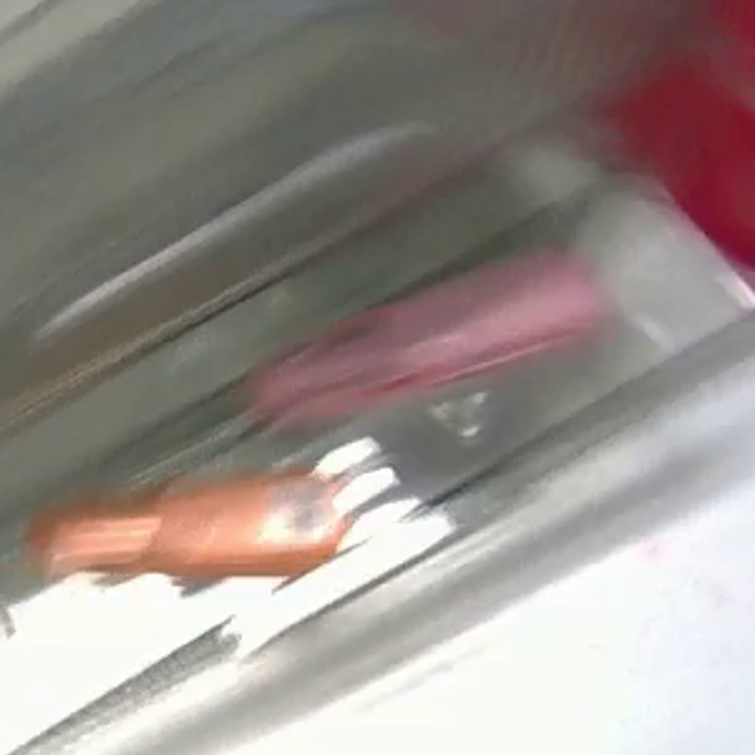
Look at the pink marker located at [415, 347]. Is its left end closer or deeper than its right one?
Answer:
closer
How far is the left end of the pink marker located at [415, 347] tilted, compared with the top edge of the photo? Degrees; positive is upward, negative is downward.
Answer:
-20
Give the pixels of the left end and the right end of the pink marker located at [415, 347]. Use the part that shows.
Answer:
[252, 405] and [606, 277]
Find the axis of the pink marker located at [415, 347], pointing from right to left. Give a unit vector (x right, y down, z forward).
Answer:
(-0.92, 0.32, -0.21)
